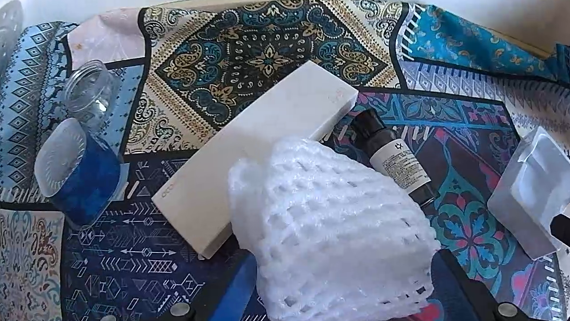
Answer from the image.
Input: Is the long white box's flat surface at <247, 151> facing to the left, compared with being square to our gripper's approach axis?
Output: No
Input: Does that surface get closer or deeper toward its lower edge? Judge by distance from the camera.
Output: Closer
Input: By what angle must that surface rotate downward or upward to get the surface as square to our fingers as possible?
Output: Turn it down by 38°
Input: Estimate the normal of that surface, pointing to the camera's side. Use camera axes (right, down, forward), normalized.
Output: (0.00, -0.44, -0.90)
